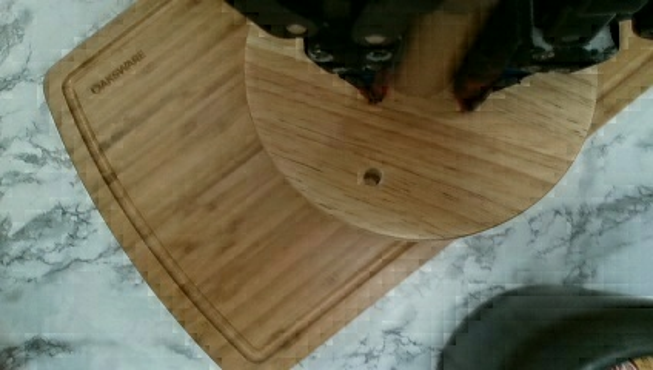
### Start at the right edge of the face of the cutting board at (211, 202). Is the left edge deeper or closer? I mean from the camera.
deeper

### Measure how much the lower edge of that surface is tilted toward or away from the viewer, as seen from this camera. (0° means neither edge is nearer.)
toward the viewer by 6 deg

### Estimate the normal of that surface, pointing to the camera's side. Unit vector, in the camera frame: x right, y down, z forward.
x=-0.11, y=-0.14, z=-0.98

